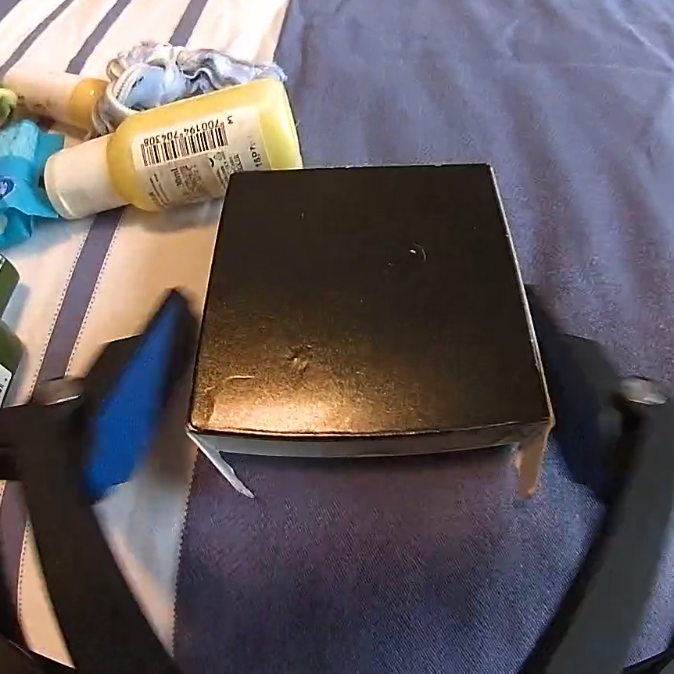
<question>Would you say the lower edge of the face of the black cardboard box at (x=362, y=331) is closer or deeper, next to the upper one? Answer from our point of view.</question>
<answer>Closer.</answer>
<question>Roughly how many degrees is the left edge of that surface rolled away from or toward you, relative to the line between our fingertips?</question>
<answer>2 degrees away.</answer>
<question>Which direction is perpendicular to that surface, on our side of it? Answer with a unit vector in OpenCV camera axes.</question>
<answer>x=-0.05, y=-0.43, z=-0.90</answer>
